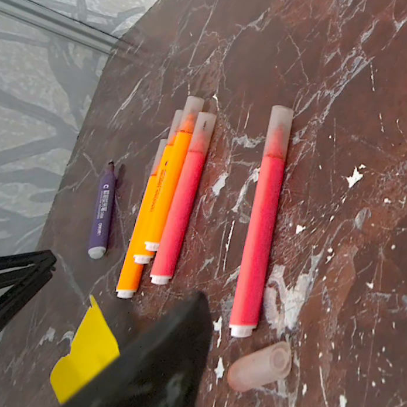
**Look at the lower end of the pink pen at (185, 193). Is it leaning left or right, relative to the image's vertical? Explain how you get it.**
Ends: lower (160, 284); upper (208, 112)
Result: Left

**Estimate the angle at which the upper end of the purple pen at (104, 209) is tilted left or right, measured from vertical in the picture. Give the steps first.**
Ends: upper (111, 161); lower (96, 258)
Result: Right by 9°

